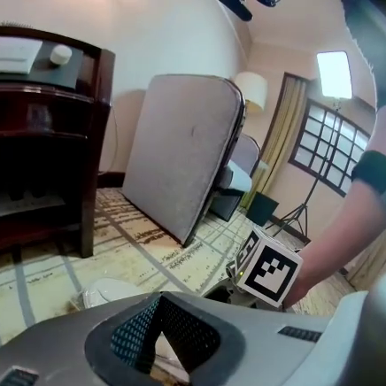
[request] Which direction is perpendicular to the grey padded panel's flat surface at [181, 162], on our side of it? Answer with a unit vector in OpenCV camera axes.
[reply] (-0.51, -0.02, -0.86)
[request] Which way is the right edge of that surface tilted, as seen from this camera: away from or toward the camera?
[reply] Toward.
